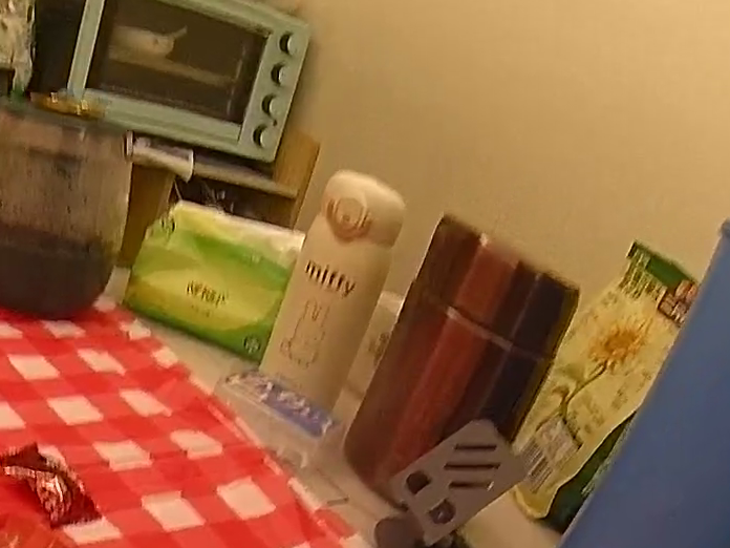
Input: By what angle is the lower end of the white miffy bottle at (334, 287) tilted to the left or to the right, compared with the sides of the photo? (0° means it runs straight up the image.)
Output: to the left by 20 deg
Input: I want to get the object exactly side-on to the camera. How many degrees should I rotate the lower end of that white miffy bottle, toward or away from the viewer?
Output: turn it toward the viewer by 13 deg
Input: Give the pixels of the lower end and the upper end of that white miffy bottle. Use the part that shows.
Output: (292, 398) and (373, 177)
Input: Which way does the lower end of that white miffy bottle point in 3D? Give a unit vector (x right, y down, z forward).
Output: x=-0.38, y=0.91, z=0.18
